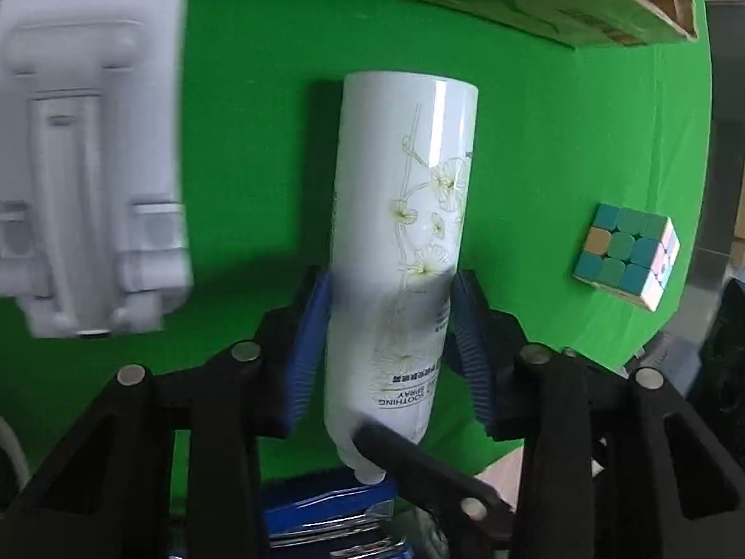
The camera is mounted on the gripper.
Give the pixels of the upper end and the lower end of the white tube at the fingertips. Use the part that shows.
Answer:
(411, 73) and (368, 483)
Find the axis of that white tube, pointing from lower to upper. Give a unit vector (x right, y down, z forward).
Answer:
(0.08, -0.92, -0.38)
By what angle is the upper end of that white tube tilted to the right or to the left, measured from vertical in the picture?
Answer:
6 degrees to the right
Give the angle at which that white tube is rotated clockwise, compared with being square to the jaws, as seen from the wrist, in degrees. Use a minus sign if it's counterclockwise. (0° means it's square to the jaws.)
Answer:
5
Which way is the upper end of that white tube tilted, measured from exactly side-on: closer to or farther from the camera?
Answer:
closer to the camera
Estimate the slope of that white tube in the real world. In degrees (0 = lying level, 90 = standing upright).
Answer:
0 degrees
